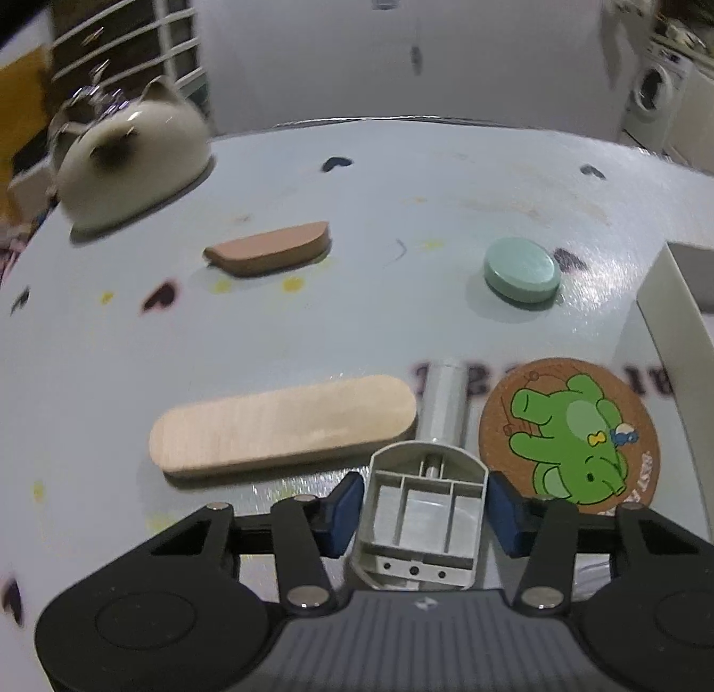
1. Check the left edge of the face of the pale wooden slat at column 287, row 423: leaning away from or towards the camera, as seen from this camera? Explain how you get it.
Normal (right, down, forward): [-0.10, -0.60, -0.80]
Result: Away from the camera
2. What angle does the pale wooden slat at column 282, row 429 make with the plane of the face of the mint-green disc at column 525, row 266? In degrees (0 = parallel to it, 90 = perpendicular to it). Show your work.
Ends: right column 416, row 405; left column 149, row 450
Axis, left to right (right, down, forward): [0.99, -0.16, -0.01]
Other normal: [-0.08, -0.55, -0.83]
Result: 1 degree
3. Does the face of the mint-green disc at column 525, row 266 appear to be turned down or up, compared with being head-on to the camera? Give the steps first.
Normal (right, down, forward): [-0.08, -0.55, -0.83]
Result: Up
